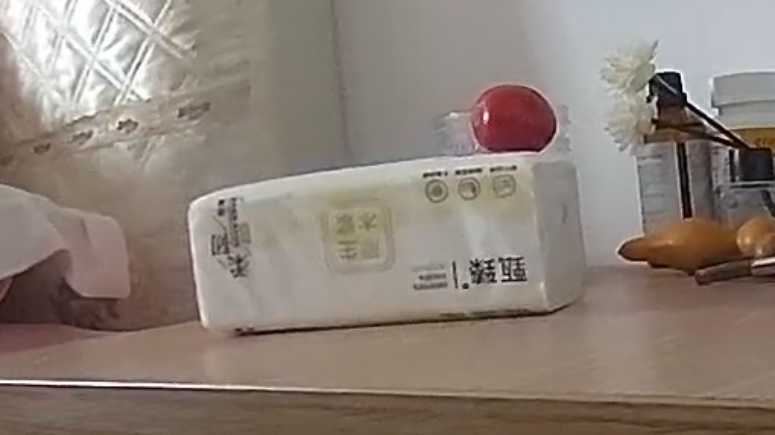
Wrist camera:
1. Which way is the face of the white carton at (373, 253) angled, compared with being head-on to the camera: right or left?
left
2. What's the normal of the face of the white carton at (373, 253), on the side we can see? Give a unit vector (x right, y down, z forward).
[-0.34, 0.00, -0.94]
